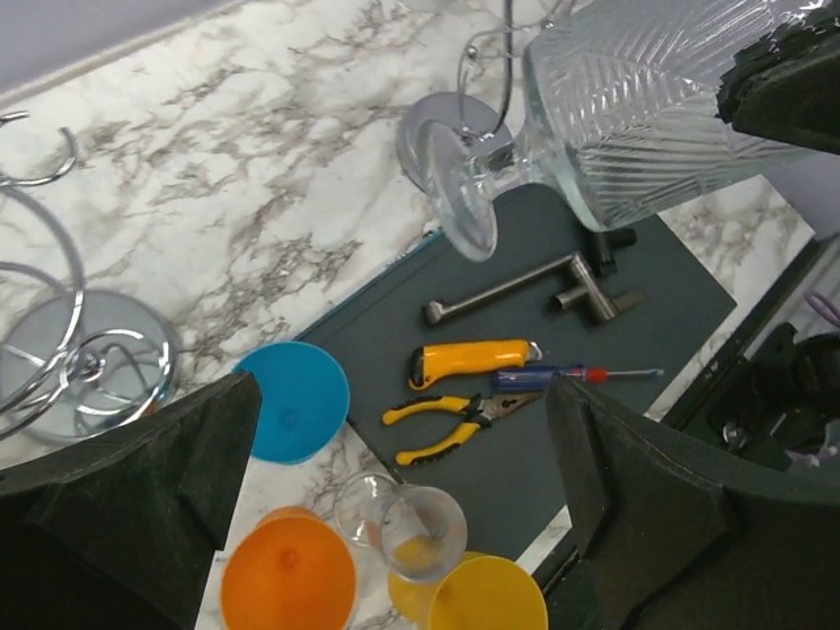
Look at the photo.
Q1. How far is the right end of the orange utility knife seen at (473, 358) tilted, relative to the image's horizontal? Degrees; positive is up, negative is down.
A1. 7

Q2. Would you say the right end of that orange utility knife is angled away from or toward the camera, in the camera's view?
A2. away from the camera

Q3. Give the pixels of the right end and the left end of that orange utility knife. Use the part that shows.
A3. (540, 349) and (407, 366)

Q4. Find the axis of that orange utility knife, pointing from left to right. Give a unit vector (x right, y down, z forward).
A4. (0.94, -0.09, 0.32)

